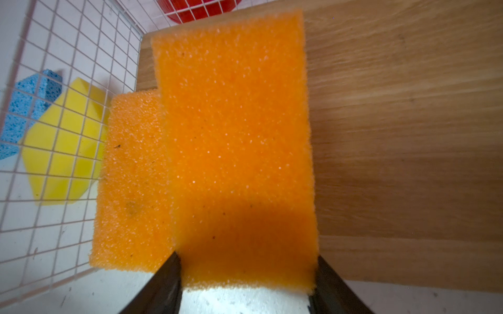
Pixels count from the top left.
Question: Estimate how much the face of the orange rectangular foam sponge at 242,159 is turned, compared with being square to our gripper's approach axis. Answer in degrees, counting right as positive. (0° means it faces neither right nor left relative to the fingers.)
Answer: -10

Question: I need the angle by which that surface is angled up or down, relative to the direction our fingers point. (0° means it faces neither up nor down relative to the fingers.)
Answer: 24 degrees up

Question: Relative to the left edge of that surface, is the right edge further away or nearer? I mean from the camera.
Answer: Nearer

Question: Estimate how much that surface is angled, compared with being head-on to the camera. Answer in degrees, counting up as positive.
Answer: -4

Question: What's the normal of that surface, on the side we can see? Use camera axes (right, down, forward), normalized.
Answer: [-0.09, 0.05, -0.99]

